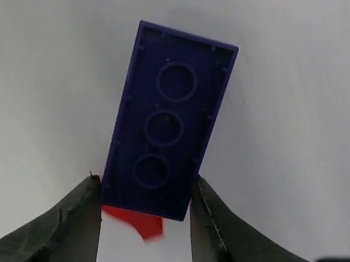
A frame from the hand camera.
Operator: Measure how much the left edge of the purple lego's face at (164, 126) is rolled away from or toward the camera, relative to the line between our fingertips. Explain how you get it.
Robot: Normal (right, down, forward): [0.06, 0.32, -0.95]
Line between the fingertips: [1.00, 0.00, 0.03]
Result: 2° toward
